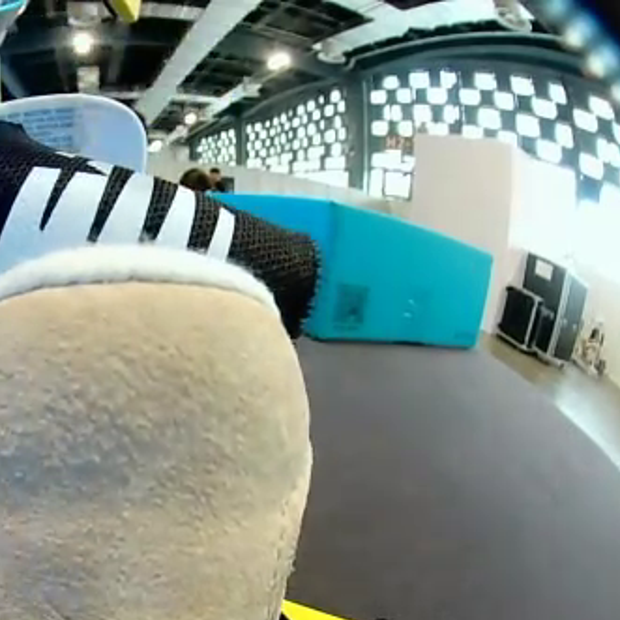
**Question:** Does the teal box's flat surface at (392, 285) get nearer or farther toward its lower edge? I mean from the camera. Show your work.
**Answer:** Normal (right, down, forward): [0.52, 0.30, -0.80]
Result: Farther.

